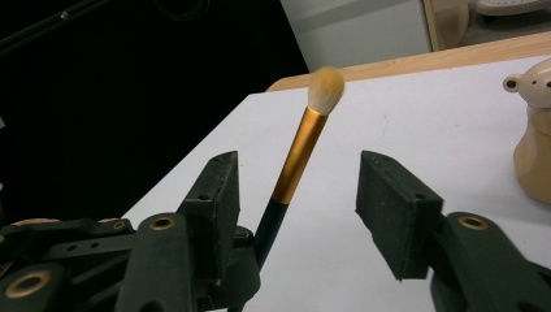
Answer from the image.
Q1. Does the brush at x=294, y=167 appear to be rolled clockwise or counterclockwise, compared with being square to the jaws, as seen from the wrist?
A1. Clockwise

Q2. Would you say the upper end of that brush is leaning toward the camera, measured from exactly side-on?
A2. Yes

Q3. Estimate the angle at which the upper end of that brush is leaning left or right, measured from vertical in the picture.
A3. Right by 23 deg

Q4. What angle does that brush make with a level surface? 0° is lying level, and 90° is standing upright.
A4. 41 deg

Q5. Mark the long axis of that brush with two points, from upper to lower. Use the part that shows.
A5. x=336, y=69 and x=252, y=266

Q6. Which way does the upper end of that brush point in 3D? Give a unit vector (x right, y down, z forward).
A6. x=0.34, y=-0.87, z=-0.37

